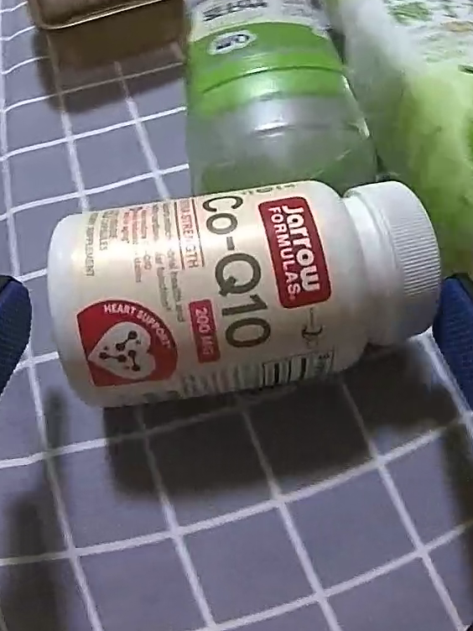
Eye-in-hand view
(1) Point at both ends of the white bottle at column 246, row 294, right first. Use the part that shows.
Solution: column 438, row 253 and column 51, row 321
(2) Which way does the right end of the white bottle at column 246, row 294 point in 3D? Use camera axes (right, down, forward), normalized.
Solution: x=0.98, y=-0.17, z=0.09
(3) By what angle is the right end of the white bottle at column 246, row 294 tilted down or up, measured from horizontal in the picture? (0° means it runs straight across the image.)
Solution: 10 degrees up
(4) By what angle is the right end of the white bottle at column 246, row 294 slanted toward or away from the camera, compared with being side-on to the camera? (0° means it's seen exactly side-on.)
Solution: 8 degrees away
